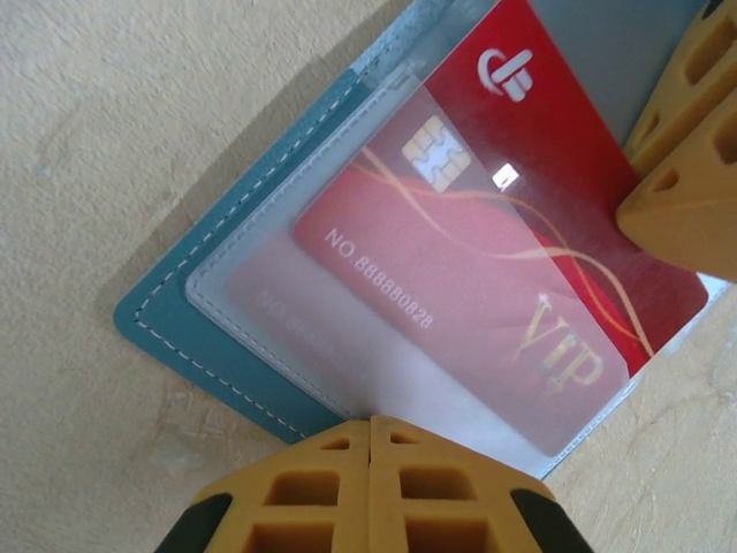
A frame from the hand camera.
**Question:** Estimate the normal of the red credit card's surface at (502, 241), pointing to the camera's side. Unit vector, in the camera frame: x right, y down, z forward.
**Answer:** x=0.26, y=0.31, z=-0.91

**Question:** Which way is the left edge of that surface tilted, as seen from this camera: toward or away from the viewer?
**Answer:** toward the viewer

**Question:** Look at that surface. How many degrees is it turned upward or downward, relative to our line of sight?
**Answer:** downward by 17°

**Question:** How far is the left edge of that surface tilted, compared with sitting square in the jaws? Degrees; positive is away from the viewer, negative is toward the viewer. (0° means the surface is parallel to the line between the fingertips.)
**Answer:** -15

